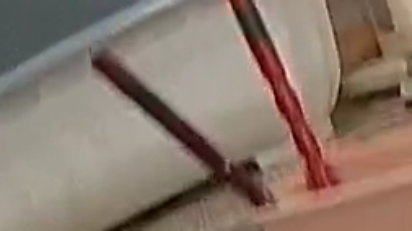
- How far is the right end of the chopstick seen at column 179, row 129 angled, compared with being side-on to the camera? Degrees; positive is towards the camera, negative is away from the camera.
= -4
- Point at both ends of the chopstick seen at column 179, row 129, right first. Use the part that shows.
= column 267, row 206 and column 93, row 54
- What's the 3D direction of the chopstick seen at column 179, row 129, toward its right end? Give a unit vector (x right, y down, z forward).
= x=0.74, y=0.67, z=0.08
